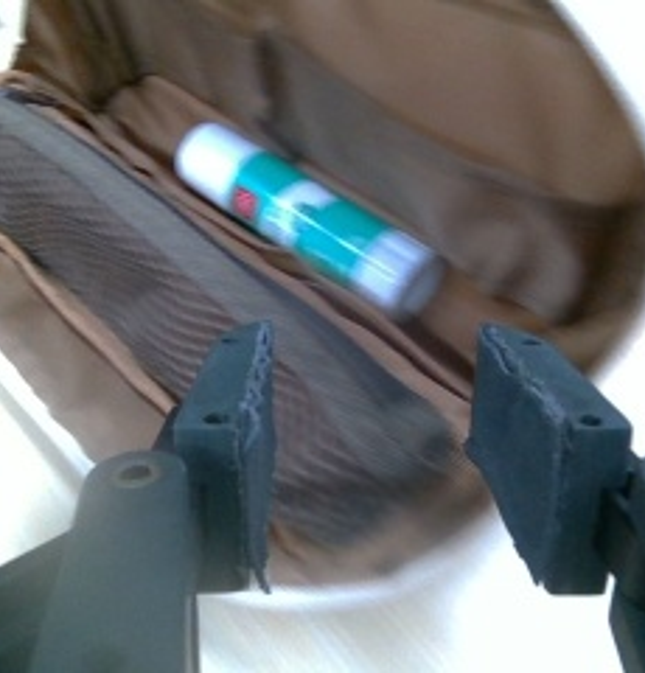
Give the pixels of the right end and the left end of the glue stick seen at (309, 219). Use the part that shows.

(430, 296) and (182, 139)

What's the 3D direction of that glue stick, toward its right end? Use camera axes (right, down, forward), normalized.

(0.72, 0.54, -0.44)

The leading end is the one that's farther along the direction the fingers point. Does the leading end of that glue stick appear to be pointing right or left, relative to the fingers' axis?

Left

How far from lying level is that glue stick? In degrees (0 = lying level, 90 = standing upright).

3°

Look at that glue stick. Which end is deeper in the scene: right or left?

Left

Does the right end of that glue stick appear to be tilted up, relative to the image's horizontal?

No

